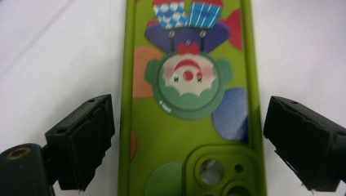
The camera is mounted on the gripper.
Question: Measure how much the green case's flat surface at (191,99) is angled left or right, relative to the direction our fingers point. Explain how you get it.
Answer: Normal (right, down, forward): (-0.02, -0.18, -0.98)
Fingers: (0.00, -0.30, 0.95)
Result: 1 degree left

